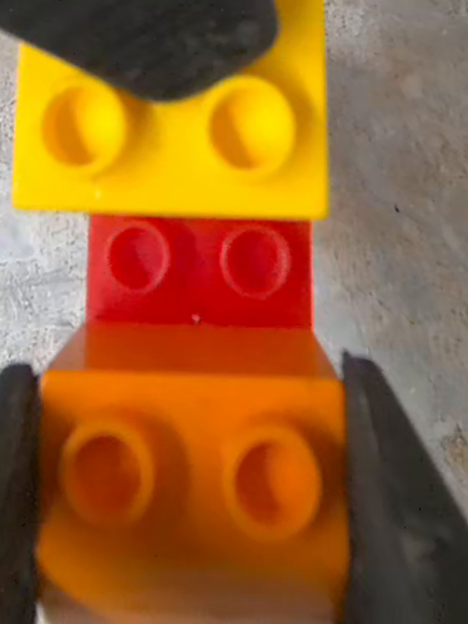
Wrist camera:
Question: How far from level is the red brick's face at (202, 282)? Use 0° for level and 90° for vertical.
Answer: 18°

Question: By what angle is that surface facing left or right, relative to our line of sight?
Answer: 0°

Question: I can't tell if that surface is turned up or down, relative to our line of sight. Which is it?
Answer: down

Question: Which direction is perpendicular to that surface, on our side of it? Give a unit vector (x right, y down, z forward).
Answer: (0.03, 0.35, -0.94)

